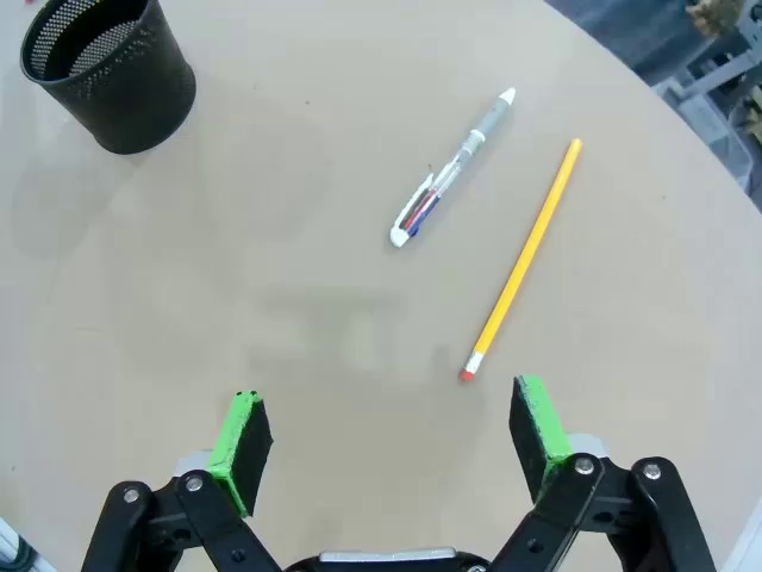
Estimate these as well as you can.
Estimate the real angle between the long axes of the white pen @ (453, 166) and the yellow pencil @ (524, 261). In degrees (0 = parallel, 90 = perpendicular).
9 degrees
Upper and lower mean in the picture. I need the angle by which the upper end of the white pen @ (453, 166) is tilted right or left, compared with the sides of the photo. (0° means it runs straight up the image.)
right by 40 degrees
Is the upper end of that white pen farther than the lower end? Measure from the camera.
yes
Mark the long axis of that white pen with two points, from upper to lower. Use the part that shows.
(516, 91) and (391, 242)
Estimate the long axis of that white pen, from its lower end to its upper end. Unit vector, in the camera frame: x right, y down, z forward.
[0.62, -0.77, 0.13]
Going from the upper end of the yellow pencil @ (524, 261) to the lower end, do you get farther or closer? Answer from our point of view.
closer
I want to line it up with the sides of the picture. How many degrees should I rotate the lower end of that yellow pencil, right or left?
turn it right by 25 degrees
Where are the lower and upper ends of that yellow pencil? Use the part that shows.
(463, 380) and (578, 138)
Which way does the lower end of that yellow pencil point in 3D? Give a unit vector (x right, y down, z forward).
[-0.50, 0.85, -0.18]
